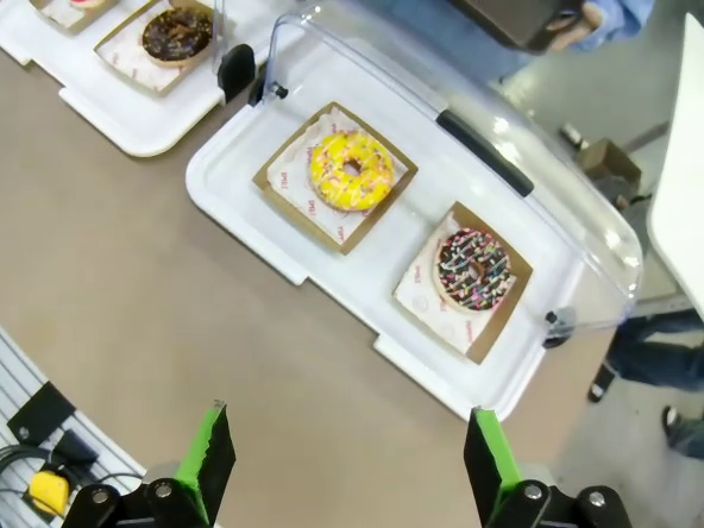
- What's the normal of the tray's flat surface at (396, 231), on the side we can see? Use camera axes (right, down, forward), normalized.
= (0.23, -0.23, -0.94)
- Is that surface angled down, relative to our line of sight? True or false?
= False.
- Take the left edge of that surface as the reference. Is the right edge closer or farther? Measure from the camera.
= Farther.
